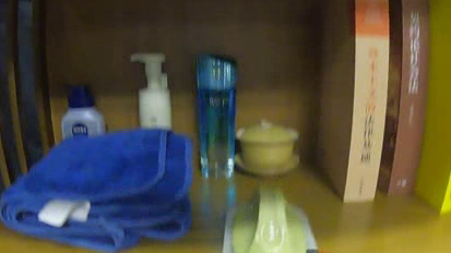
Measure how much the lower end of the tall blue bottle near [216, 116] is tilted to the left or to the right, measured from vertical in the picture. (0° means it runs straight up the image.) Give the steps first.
Ends: lower [217, 178]; upper [215, 54]
Result: right by 1 degree

